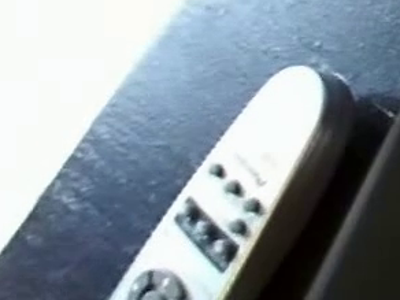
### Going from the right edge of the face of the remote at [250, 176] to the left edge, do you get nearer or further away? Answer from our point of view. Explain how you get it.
Normal (right, down, forward): [-0.73, -0.20, -0.65]
Result: Further away

